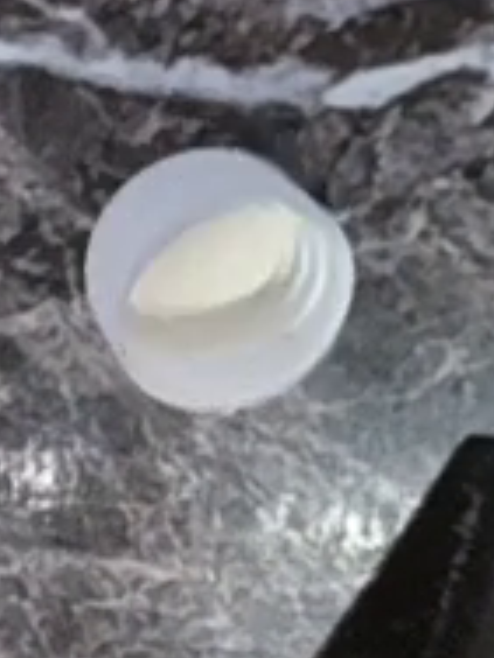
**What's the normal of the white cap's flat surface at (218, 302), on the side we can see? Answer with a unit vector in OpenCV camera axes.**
x=-0.16, y=0.48, z=-0.86

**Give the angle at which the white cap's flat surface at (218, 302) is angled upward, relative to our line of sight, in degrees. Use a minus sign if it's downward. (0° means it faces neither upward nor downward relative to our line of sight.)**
-28

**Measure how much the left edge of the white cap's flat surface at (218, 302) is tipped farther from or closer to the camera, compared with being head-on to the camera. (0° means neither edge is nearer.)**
Farther from the camera by 12 degrees

